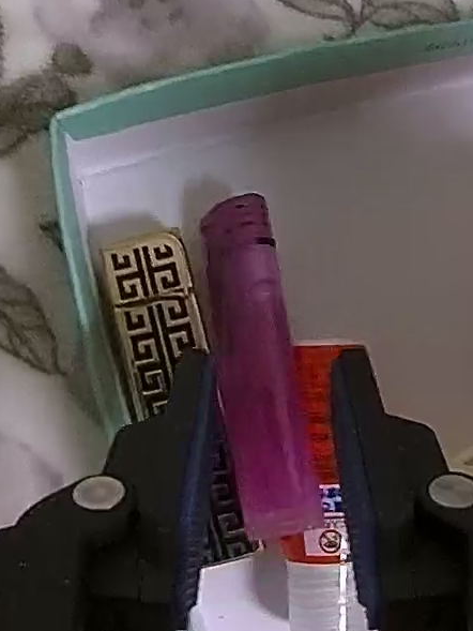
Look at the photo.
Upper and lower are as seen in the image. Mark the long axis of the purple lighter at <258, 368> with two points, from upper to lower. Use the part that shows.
<232, 195> and <286, 539>
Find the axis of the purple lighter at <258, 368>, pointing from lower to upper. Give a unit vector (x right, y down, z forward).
[-0.14, -0.95, 0.27]
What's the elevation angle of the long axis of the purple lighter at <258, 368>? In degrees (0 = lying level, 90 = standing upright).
8°.
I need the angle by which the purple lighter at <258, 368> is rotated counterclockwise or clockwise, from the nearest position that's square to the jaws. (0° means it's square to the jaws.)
12° counterclockwise.
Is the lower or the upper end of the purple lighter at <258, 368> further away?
Upper.
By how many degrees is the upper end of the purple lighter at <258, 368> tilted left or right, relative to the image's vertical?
9° left.
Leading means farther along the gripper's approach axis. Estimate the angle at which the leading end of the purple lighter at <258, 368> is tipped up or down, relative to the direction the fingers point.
49° up.
